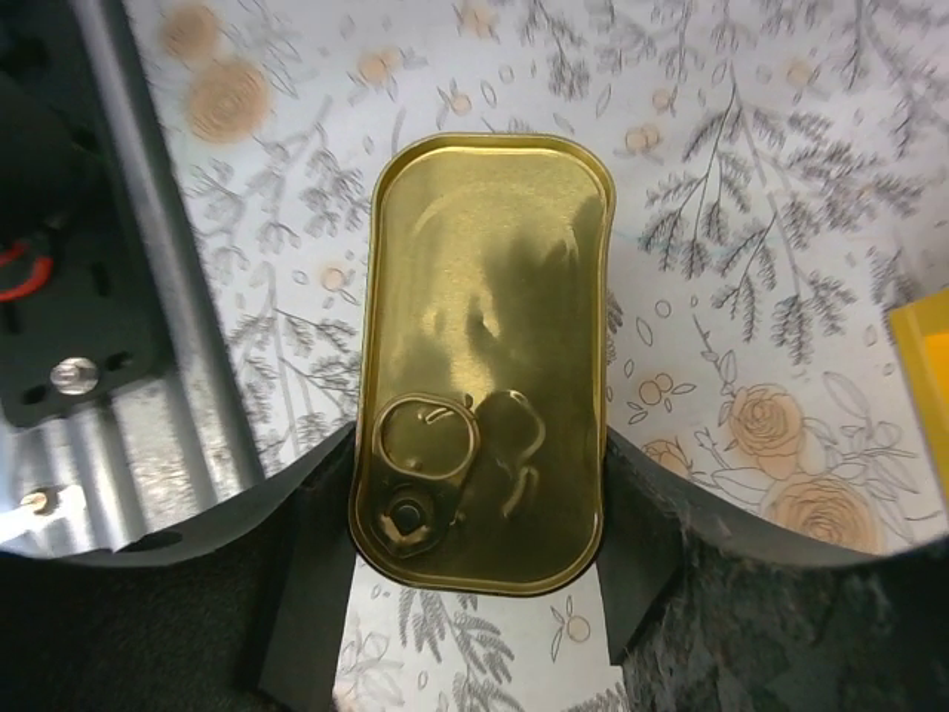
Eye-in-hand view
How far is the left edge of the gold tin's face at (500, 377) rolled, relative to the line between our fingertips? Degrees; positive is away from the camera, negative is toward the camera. 3
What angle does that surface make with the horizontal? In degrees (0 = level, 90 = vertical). 3 degrees
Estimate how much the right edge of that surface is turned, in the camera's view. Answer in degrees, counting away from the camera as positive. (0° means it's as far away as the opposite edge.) -1
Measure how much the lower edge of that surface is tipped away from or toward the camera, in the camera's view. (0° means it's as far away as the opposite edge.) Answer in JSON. {"direction": "toward", "degrees": 10}
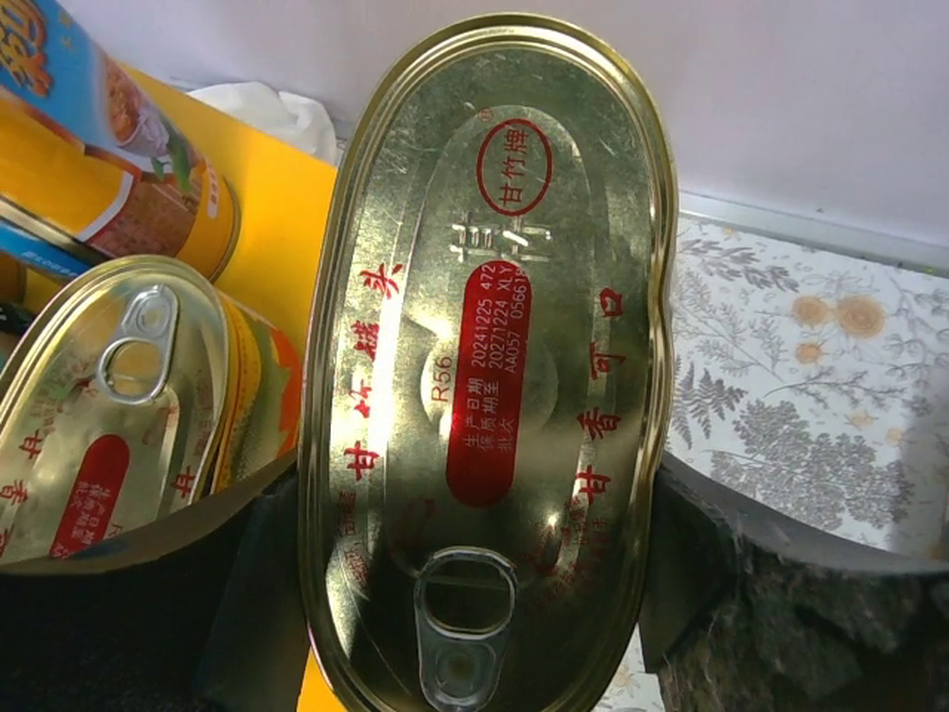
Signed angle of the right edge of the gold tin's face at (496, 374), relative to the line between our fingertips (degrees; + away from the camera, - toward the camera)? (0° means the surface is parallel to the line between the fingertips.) 0
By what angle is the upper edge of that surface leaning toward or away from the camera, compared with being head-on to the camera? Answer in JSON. {"direction": "away", "degrees": 3}
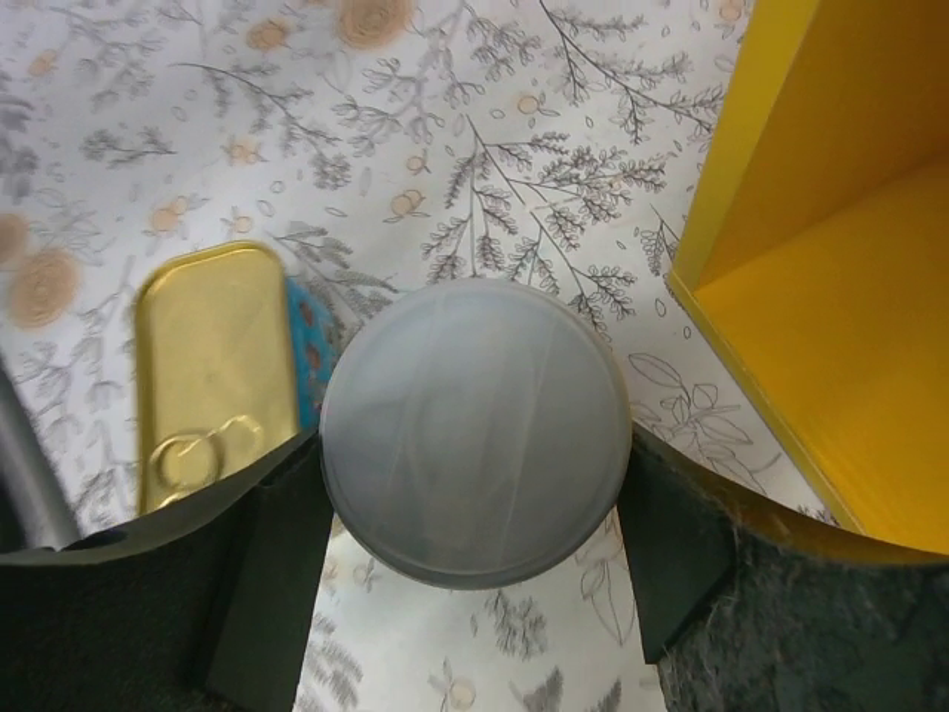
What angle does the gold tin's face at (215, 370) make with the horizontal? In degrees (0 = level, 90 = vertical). 2 degrees
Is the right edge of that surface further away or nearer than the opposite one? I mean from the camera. Nearer
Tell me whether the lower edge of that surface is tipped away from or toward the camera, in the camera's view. Toward
